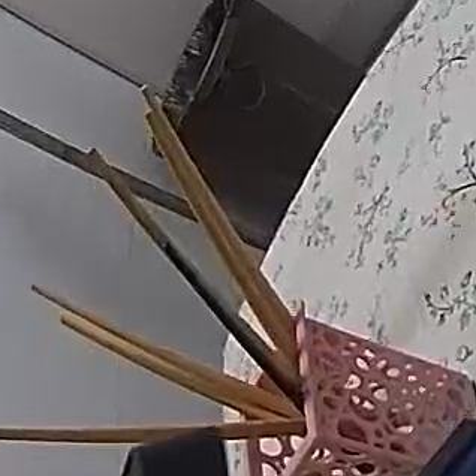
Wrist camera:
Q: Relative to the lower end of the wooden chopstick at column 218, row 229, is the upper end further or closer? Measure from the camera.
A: Closer.
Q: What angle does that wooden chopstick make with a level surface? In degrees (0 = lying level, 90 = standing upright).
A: 55 degrees.
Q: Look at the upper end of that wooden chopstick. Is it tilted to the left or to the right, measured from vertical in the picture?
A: Left.
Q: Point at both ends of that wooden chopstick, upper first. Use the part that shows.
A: column 143, row 92 and column 303, row 360
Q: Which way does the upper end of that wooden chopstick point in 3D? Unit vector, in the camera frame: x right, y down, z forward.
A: x=-0.54, y=-0.81, z=-0.23
